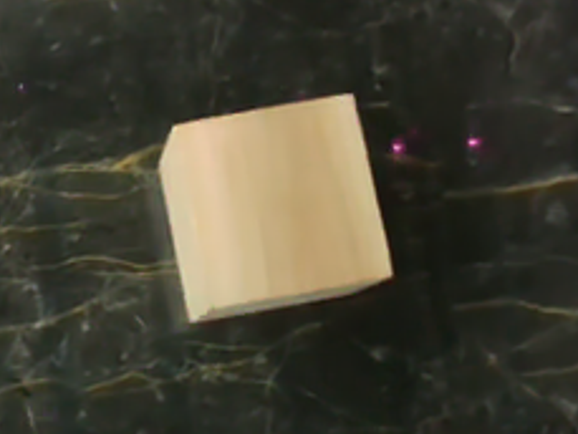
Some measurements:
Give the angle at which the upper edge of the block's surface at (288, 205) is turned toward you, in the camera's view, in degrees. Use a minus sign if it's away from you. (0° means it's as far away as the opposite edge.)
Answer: -8
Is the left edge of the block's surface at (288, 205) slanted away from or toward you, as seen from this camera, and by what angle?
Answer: Toward by 8 degrees.
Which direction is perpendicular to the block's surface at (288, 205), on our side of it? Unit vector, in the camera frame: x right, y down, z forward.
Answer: (0.14, -0.13, -0.98)
